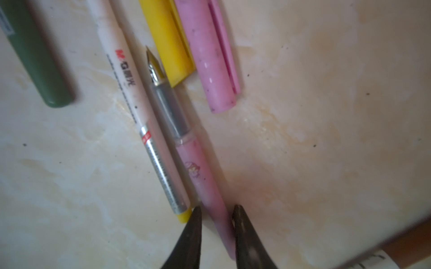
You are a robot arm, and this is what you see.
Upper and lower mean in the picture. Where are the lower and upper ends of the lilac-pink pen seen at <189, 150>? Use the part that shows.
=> <238, 256> and <144, 49>
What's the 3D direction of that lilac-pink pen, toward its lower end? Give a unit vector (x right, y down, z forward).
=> [0.38, 0.89, 0.27]
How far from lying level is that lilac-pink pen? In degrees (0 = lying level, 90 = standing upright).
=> 0 degrees
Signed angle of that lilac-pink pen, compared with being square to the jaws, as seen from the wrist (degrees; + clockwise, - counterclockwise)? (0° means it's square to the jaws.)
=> -22
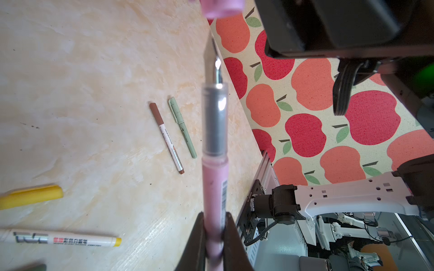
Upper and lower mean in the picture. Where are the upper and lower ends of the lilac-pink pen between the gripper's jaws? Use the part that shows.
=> <211, 33> and <216, 270>
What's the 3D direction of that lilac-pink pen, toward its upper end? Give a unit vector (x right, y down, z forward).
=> [-0.01, -0.93, -0.36]
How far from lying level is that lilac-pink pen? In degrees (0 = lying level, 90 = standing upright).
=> 26 degrees
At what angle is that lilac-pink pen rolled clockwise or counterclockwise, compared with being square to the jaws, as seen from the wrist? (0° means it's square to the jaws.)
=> 1 degree CCW
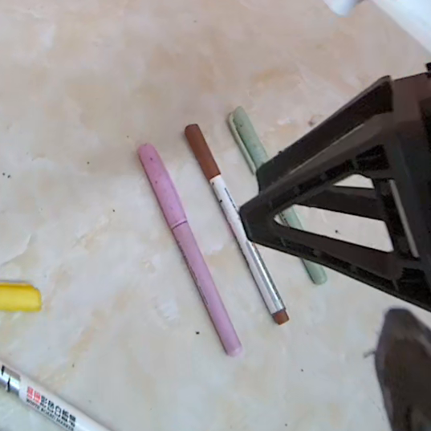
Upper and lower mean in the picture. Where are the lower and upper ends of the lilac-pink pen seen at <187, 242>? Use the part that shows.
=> <235, 355> and <144, 143>
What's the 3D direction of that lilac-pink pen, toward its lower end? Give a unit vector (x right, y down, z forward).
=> [0.44, 0.90, -0.06]
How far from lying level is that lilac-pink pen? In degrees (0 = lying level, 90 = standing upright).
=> 3 degrees
